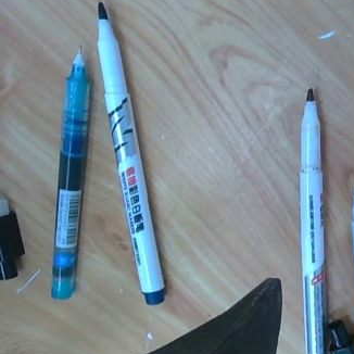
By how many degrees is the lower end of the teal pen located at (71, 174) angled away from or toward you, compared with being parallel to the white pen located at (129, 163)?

12° away

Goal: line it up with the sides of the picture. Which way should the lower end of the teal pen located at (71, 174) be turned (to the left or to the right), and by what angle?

turn it 4° right

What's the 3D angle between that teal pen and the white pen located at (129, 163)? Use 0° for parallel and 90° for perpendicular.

19°

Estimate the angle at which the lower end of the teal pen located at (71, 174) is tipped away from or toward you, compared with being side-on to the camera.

17° away

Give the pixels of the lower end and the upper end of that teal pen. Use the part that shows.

(61, 298) and (81, 47)

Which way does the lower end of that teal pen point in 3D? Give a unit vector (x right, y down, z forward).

(-0.16, 0.96, 0.25)

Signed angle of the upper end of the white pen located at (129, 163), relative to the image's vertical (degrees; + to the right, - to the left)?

-10

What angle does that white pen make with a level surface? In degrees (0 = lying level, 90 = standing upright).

2°

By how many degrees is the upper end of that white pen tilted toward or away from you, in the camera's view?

4° toward

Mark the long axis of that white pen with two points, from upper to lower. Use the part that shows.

(100, 2) and (154, 304)

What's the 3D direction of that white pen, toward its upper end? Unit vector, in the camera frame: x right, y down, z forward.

(-0.12, -0.99, -0.09)

